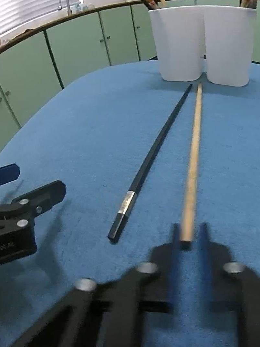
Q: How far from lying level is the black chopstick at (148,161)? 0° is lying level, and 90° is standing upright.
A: 0 deg.
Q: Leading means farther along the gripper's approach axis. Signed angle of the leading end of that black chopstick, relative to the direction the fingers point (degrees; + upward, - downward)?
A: 37
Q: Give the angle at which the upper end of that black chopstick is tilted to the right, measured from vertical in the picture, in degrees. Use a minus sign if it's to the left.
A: 27
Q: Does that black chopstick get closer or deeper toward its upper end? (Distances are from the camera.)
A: Deeper.
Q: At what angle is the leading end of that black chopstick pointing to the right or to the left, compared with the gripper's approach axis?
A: Right by 17 deg.
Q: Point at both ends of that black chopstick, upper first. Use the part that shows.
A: (191,84) and (111,242)
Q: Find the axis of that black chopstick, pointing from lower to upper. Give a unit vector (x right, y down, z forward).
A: (0.41, -0.74, 0.54)
